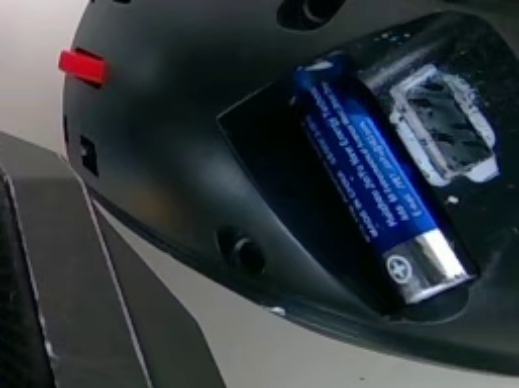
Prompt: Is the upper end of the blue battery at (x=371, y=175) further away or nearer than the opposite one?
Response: further away

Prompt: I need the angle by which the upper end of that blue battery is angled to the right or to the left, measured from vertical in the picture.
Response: left by 30°

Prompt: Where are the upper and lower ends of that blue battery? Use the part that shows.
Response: (x=309, y=65) and (x=439, y=295)

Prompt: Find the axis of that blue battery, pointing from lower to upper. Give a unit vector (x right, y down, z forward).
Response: [-0.39, -0.90, 0.20]

